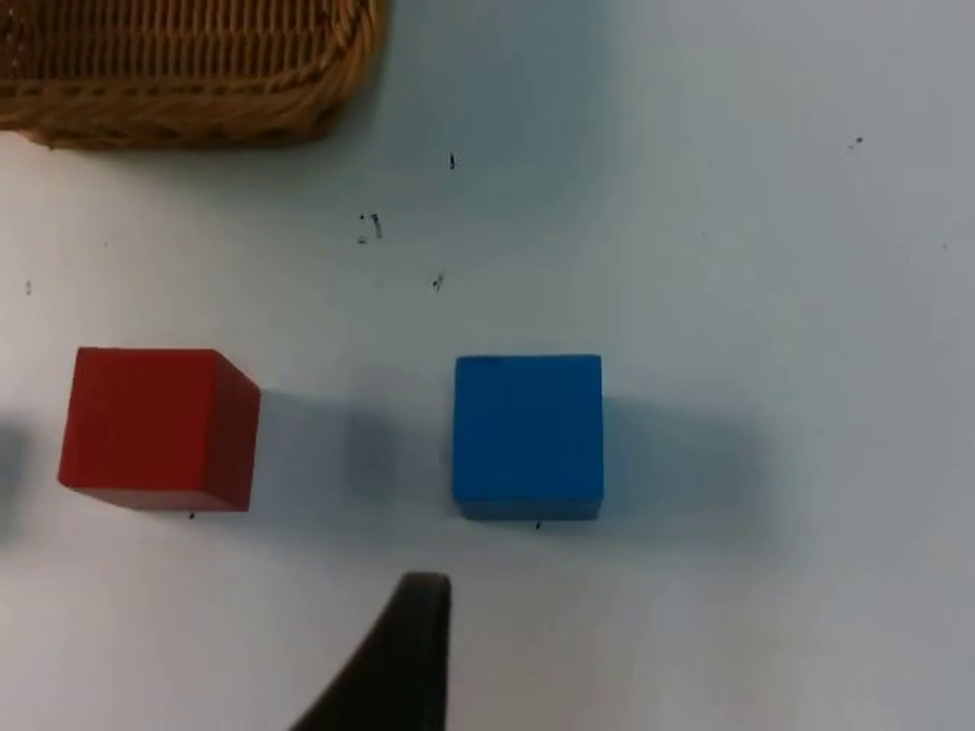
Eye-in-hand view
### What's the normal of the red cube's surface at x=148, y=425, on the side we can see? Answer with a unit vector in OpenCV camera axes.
[-0.07, -0.32, -0.95]

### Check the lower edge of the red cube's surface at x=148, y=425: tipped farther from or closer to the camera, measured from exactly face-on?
Closer to the camera

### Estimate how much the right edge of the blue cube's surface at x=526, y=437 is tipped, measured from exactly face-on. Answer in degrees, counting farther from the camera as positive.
-2

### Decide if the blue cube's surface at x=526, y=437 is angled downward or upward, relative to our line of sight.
Upward

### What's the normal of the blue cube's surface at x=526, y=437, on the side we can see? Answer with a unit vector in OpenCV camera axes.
[-0.07, -0.30, -0.95]

